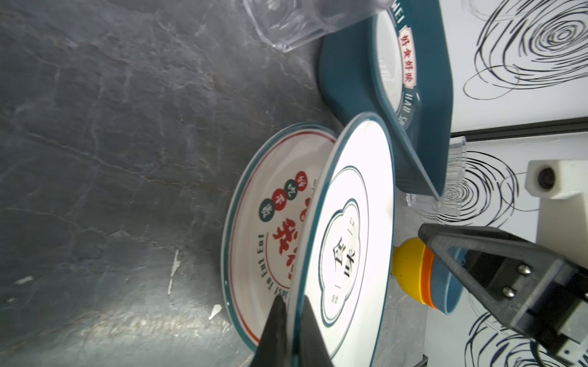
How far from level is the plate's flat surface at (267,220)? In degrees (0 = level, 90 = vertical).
1°.
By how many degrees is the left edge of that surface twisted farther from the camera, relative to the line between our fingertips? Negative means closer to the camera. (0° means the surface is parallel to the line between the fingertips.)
-43
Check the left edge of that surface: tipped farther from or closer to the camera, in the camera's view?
Closer to the camera.
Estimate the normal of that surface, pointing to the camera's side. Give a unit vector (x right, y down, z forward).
(0.70, 0.02, -0.71)
